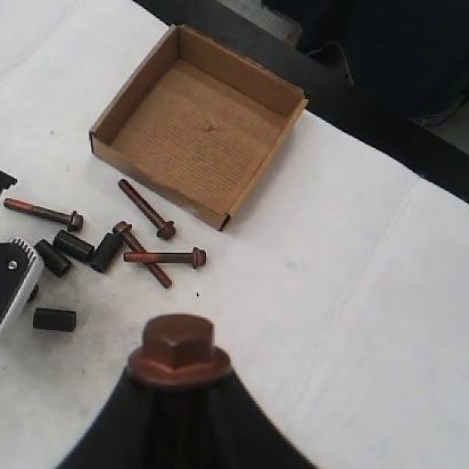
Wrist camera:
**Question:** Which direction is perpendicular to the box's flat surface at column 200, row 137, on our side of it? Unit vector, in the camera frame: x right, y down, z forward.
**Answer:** x=0.18, y=-0.36, z=-0.92

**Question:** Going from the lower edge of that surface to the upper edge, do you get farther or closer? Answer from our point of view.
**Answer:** farther

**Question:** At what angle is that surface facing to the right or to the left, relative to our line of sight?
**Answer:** right by 8 degrees

